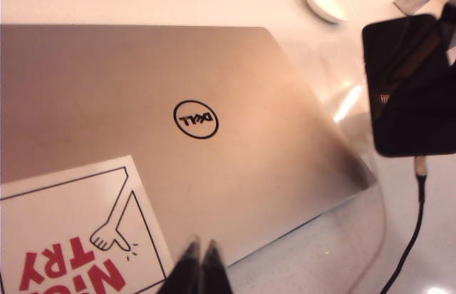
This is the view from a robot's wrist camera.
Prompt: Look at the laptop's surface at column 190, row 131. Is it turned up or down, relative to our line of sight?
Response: Up

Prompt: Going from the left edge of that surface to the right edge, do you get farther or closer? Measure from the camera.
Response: Farther

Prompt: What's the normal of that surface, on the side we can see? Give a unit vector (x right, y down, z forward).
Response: (0.41, -0.51, -0.76)

